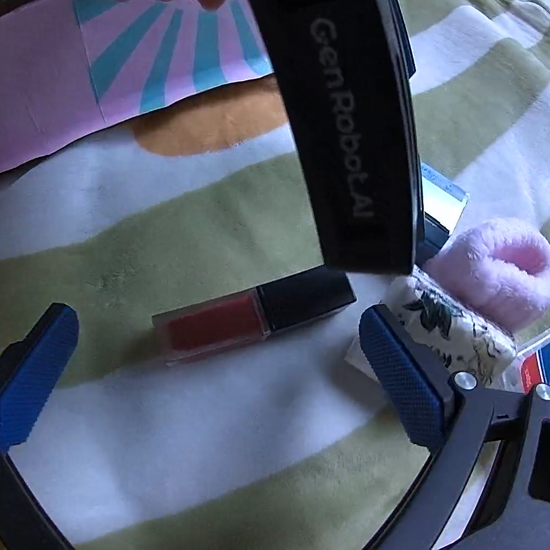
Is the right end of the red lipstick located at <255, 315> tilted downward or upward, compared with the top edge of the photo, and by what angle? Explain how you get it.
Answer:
Ends: right <348, 278>; left <159, 345>
Result: upward by 19 deg
